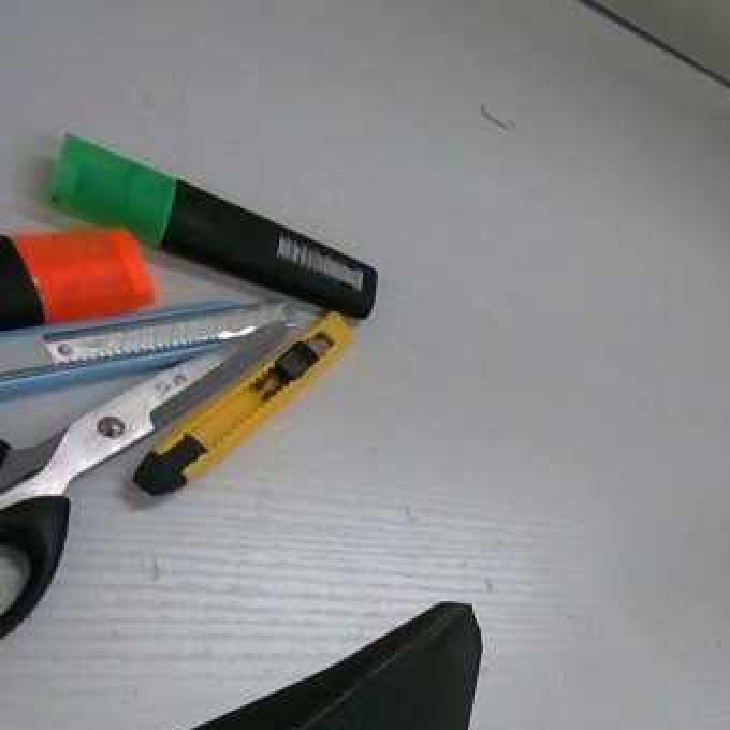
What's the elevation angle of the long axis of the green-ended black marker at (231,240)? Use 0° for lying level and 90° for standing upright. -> 2°
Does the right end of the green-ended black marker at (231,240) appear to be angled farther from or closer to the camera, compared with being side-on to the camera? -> farther
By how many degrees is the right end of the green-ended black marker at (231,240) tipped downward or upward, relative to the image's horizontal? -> down by 22°
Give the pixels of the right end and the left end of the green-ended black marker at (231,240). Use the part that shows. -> (376,297) and (56,169)
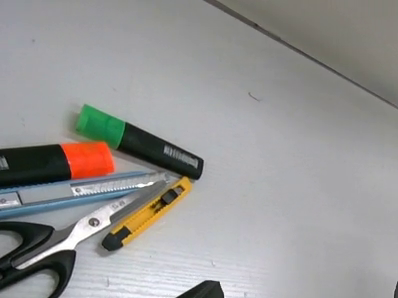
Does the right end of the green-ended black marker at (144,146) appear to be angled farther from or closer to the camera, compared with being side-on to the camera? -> farther
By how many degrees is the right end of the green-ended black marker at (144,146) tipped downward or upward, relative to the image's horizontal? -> down by 24°
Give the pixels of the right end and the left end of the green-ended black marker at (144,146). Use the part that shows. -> (202,172) and (78,116)
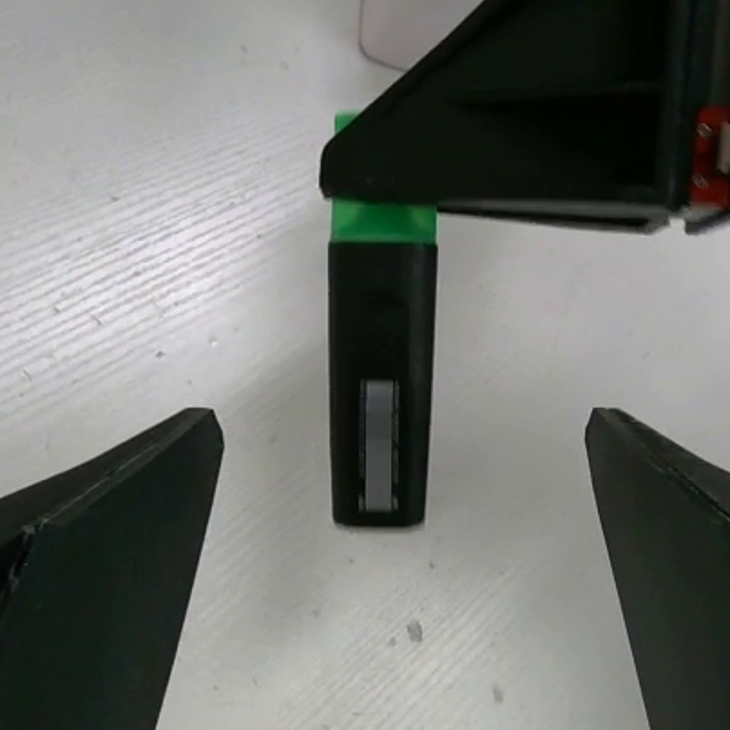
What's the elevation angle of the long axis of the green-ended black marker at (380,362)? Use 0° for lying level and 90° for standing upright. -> 21°
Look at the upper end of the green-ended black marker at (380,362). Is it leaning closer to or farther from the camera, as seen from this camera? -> closer
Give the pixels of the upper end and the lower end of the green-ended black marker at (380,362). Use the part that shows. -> (386,201) and (376,526)
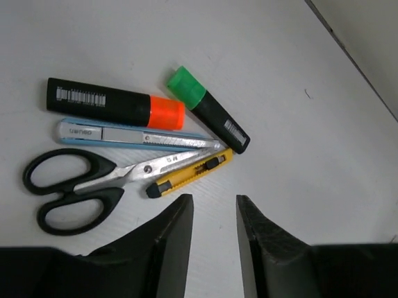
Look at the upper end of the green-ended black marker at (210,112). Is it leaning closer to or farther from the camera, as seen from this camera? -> closer
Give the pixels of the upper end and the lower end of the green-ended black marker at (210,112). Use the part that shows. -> (173,74) and (246,148)
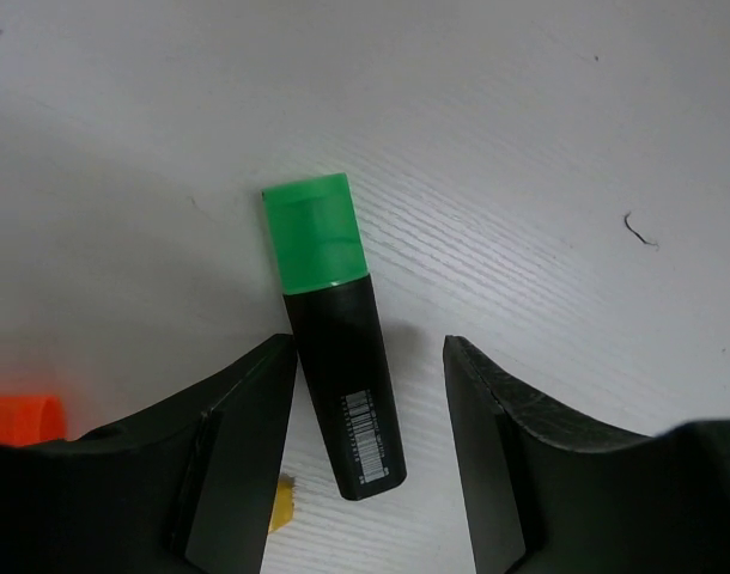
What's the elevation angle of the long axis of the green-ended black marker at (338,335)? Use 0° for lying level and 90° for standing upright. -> 1°
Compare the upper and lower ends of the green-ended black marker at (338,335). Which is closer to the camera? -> upper
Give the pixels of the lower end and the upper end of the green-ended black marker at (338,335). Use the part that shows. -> (375,495) and (303,180)
